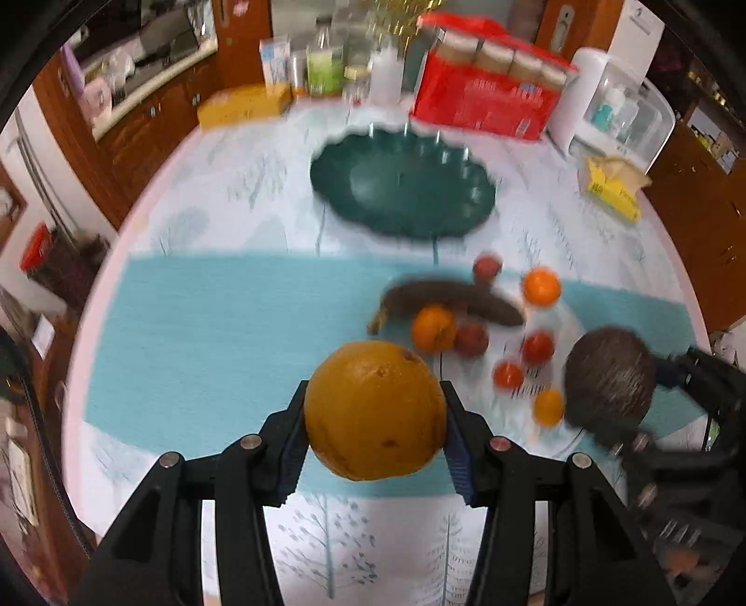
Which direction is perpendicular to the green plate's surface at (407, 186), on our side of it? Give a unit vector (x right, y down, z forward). [0.04, -0.45, -0.89]
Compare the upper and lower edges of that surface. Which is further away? upper
